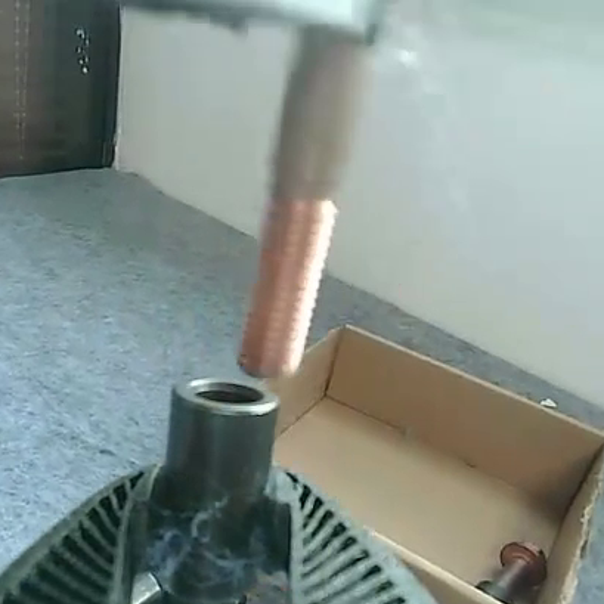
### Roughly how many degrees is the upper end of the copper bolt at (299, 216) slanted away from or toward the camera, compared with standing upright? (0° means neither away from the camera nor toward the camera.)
Away by 5 degrees

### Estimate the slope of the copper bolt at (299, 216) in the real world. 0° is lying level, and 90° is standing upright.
85 degrees

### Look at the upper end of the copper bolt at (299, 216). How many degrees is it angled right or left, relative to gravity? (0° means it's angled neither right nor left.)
0 degrees

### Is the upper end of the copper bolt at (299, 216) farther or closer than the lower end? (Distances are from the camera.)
Closer

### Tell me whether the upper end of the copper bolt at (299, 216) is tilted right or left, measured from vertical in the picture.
Right

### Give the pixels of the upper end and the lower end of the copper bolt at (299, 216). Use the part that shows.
(332, 32) and (270, 379)

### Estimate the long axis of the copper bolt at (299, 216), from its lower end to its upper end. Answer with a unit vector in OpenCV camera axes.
x=0.17, y=-0.92, z=-0.34

